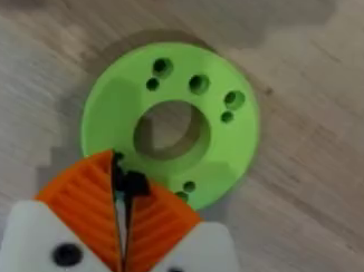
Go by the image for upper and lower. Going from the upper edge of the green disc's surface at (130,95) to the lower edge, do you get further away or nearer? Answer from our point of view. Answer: further away
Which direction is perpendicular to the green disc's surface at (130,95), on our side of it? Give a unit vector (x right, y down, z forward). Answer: x=0.19, y=0.35, z=-0.92
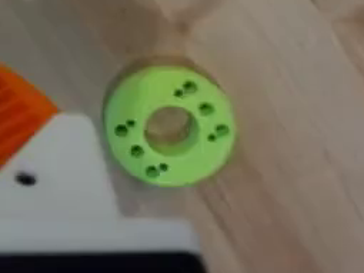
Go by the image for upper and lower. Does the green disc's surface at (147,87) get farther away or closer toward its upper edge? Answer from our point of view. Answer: closer
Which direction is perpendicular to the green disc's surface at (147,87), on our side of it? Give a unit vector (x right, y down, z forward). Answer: x=0.21, y=0.35, z=-0.92
